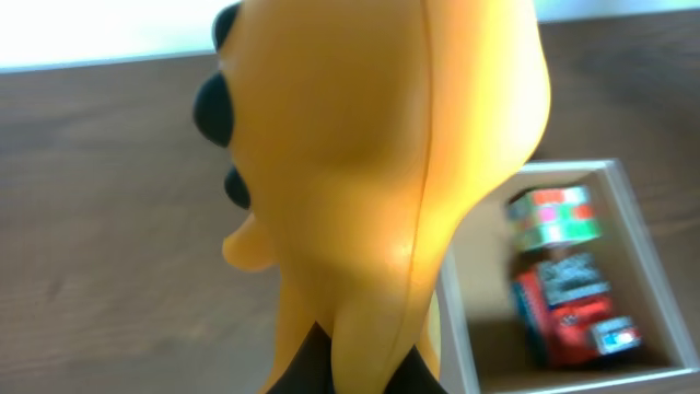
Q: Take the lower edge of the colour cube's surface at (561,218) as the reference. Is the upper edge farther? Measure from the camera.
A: yes
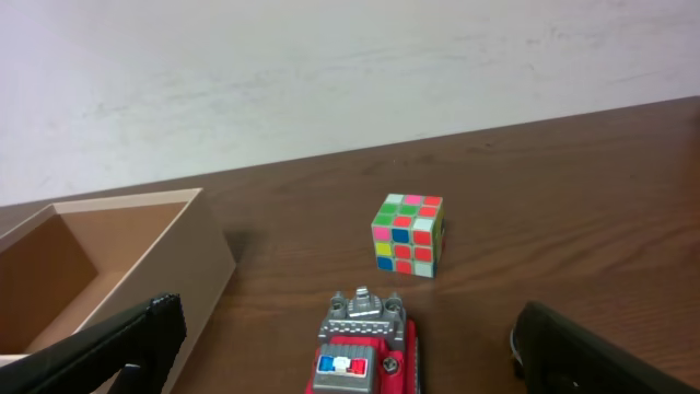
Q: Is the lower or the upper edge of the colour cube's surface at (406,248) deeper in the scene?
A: lower
